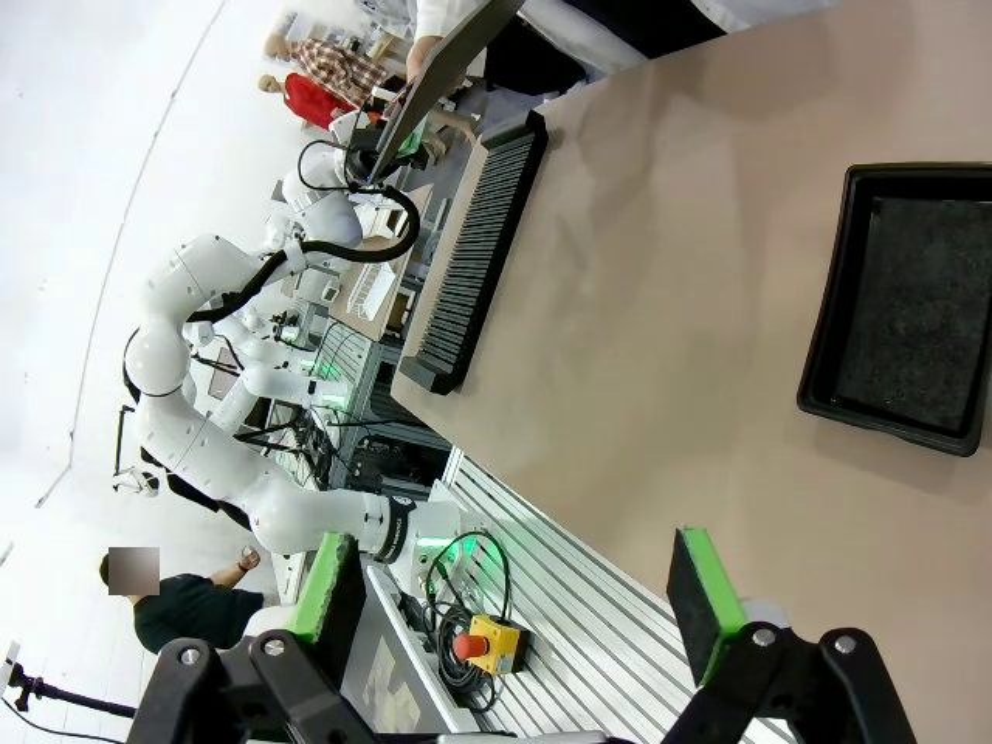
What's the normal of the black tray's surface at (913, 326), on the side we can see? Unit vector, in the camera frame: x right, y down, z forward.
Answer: [-0.84, -0.27, -0.47]
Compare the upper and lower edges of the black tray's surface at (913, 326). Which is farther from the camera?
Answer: Upper
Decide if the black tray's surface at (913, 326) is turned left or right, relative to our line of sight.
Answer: Left
